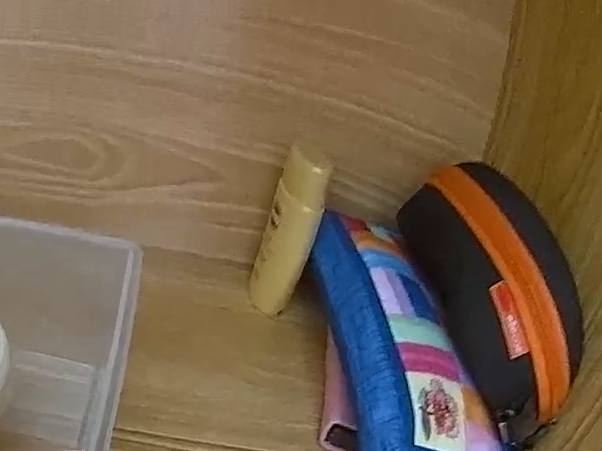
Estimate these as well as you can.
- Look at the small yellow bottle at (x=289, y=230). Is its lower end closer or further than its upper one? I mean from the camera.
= further
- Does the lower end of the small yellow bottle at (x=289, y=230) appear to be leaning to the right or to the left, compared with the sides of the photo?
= left
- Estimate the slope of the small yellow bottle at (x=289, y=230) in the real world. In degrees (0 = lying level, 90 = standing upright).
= 89°
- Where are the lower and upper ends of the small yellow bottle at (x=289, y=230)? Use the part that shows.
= (x=262, y=311) and (x=312, y=147)
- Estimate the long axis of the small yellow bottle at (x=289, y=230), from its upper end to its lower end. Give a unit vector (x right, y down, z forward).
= [-0.31, 0.86, 0.41]
